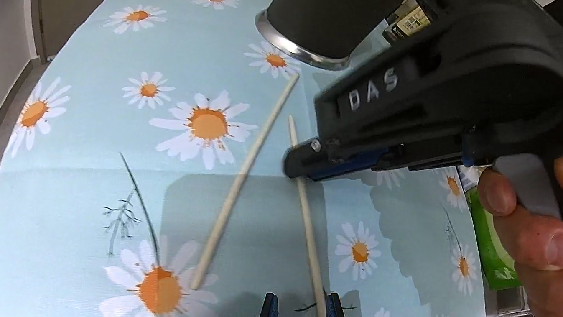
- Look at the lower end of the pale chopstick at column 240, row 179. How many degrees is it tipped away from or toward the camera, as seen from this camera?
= Toward by 40 degrees
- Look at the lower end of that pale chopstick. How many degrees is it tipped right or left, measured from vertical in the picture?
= Left by 26 degrees
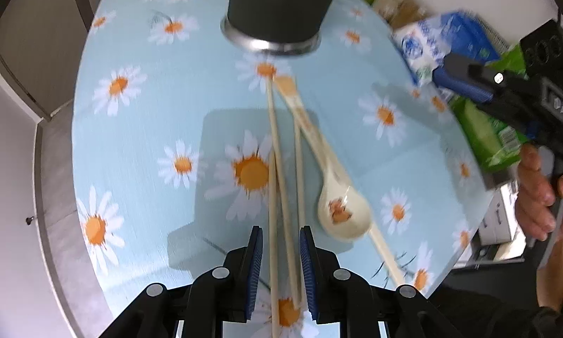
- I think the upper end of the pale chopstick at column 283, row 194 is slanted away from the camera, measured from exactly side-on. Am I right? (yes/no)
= Yes
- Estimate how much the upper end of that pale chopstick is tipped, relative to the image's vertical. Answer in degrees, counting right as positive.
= -7
